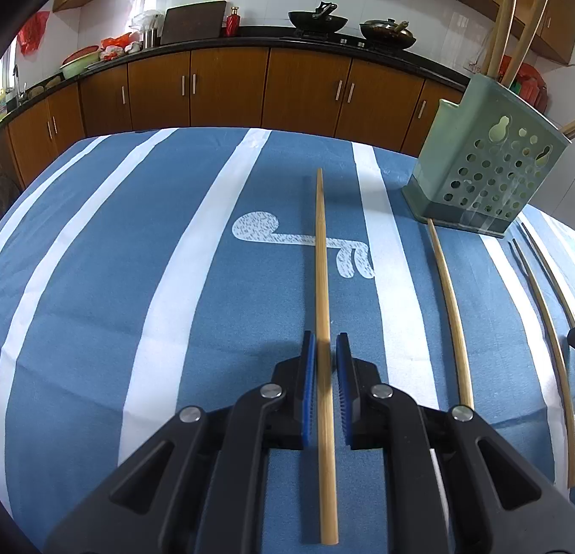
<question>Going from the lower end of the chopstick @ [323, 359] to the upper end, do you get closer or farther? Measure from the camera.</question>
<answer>farther</answer>
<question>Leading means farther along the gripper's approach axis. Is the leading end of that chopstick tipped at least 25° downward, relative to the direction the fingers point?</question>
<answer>nope</answer>
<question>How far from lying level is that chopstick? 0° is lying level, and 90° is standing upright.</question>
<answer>1°</answer>
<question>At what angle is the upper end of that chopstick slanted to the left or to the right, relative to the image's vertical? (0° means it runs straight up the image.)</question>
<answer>2° left</answer>
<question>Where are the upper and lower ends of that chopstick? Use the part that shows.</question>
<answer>[319, 168] and [329, 545]</answer>
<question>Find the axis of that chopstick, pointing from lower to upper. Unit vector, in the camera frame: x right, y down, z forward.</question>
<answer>(0.06, -0.79, 0.61)</answer>
